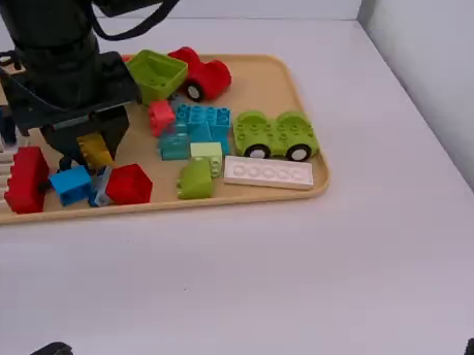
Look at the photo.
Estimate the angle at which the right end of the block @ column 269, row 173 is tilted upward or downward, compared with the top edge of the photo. 5 degrees down
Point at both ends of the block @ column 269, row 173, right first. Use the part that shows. column 314, row 178 and column 224, row 169
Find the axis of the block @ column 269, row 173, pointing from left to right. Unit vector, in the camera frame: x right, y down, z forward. x=1.00, y=0.09, z=0.01
